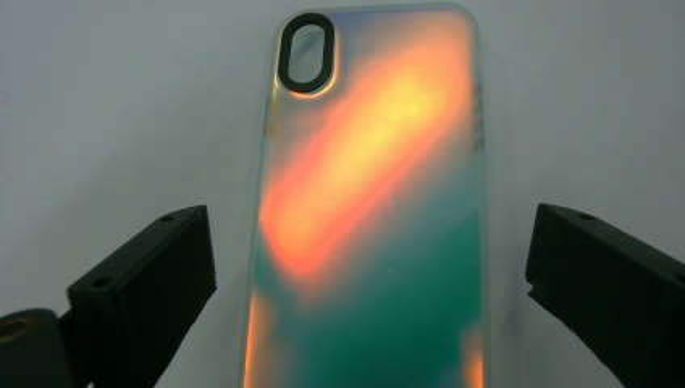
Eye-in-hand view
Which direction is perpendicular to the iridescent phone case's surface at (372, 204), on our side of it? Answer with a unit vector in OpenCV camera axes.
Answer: [-0.11, -0.23, -0.97]
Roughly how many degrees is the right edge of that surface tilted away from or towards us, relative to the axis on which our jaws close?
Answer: Towards us by 7 deg.
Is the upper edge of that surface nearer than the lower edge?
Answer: No.
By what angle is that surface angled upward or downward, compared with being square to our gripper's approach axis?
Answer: Upward by 31 deg.
